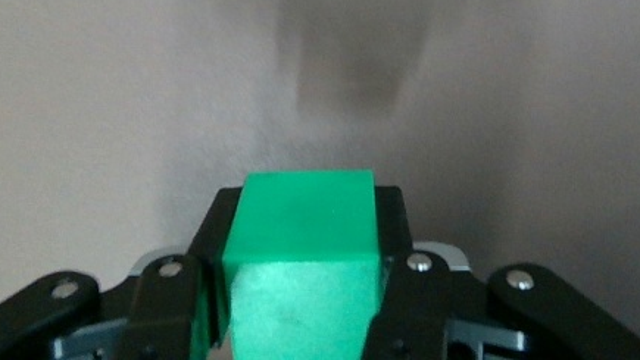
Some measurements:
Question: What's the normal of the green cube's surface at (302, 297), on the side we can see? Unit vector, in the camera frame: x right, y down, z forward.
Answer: (-0.06, 0.49, -0.87)

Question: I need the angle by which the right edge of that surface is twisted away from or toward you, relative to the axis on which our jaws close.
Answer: toward by 2°

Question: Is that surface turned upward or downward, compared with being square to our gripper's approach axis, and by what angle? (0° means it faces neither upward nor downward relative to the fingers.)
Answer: down by 6°

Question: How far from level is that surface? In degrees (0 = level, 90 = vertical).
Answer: 2°

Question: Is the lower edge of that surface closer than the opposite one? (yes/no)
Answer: no

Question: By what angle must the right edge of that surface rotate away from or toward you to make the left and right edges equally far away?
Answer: turn it away from me by 6°

